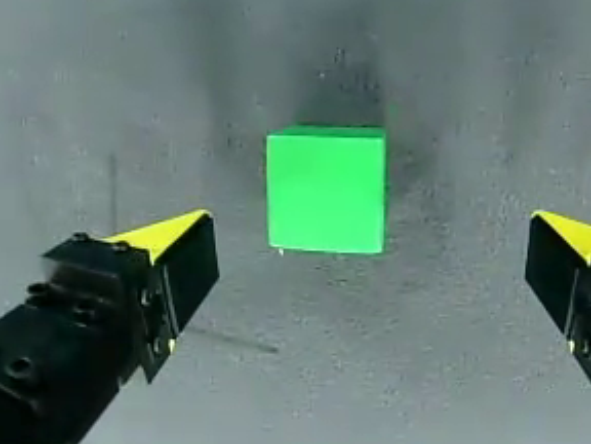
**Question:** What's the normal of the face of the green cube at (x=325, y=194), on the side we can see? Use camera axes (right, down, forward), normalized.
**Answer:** [-0.21, 0.29, -0.93]

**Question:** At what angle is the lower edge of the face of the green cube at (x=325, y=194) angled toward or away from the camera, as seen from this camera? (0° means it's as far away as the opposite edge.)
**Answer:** Away by 14 deg

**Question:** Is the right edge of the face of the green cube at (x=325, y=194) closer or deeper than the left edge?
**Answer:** Closer

